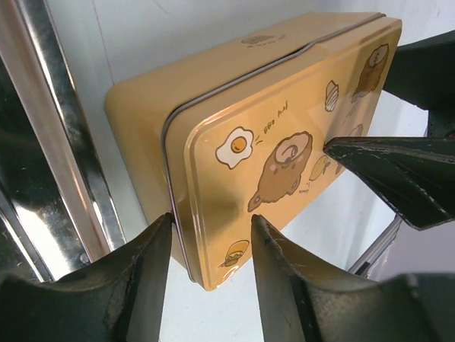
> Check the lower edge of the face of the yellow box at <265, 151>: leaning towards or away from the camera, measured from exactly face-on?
away from the camera
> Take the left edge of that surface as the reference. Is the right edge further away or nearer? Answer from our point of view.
further away
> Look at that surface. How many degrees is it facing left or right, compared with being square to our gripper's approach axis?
44 degrees right
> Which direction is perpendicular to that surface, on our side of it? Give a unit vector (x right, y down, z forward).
x=0.72, y=0.41, z=-0.57
